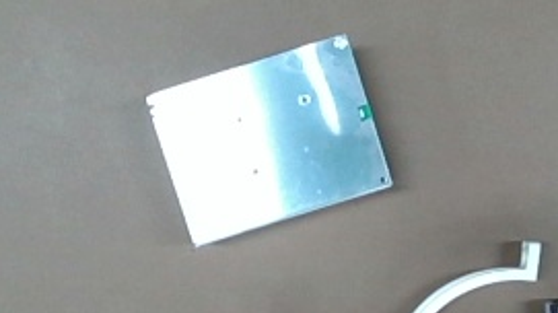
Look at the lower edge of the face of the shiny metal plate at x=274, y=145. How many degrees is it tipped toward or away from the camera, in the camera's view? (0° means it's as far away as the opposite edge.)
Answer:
1° toward.
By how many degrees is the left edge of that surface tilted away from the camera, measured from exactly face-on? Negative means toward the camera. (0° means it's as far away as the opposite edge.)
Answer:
4
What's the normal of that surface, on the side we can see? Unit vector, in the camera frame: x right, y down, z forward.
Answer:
x=-0.06, y=0.00, z=-1.00
